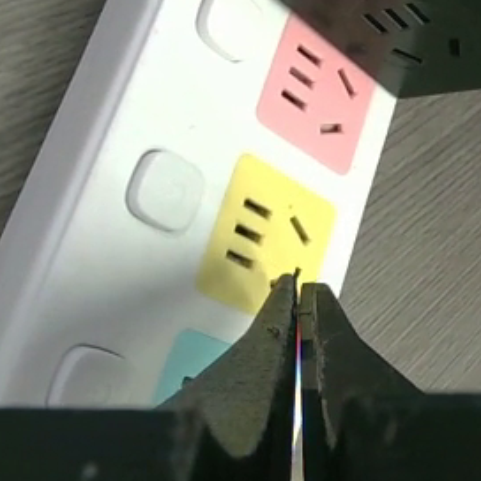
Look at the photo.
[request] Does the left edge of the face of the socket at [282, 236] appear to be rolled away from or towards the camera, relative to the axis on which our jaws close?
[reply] Towards the camera
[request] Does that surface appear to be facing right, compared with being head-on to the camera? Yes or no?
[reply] Yes
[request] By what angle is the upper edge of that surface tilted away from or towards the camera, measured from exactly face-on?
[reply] Towards the camera by 1 deg
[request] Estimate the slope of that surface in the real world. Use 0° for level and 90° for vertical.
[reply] 1 deg
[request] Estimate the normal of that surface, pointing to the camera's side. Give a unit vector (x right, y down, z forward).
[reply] (0.61, 0.02, -0.79)
